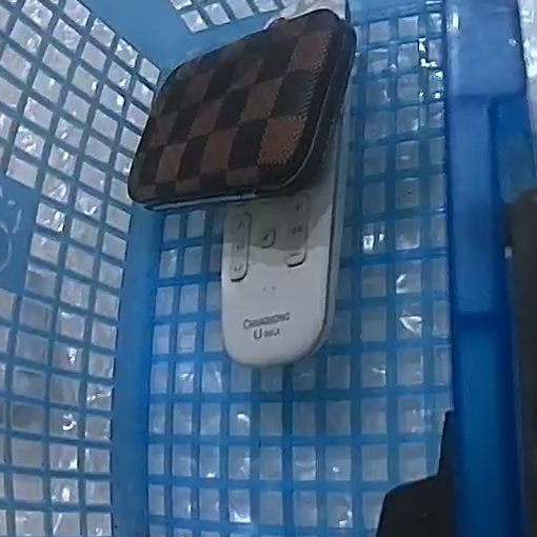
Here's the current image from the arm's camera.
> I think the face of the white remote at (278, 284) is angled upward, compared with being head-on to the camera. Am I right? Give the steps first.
Normal (right, down, forward): (-0.54, -0.23, -0.81)
Result: Yes
